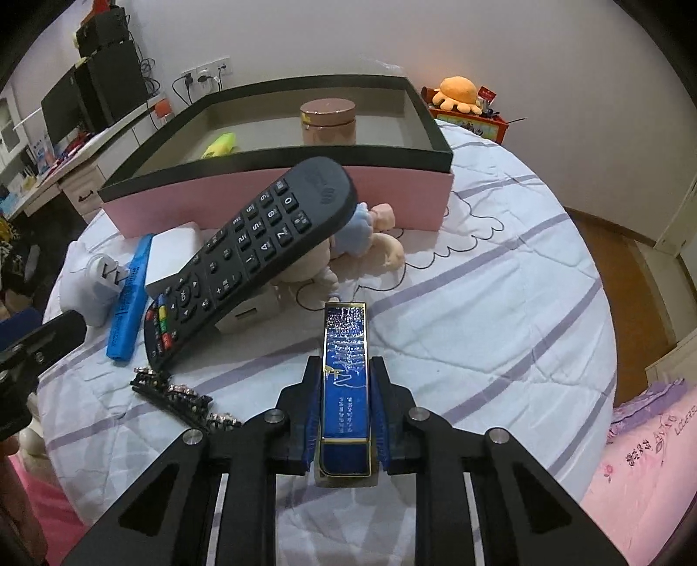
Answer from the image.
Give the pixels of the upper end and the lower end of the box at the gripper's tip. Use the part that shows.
(x=345, y=302) and (x=343, y=476)
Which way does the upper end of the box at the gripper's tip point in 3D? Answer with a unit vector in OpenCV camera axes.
(0.00, -0.75, 0.66)
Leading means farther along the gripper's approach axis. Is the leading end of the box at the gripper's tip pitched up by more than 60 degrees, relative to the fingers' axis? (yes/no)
no
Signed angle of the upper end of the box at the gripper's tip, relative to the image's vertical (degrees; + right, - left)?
1
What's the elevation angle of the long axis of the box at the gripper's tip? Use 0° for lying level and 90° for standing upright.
6 degrees
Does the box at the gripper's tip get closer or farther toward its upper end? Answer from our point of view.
farther
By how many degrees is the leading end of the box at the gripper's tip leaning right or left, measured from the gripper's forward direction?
right by 1 degree
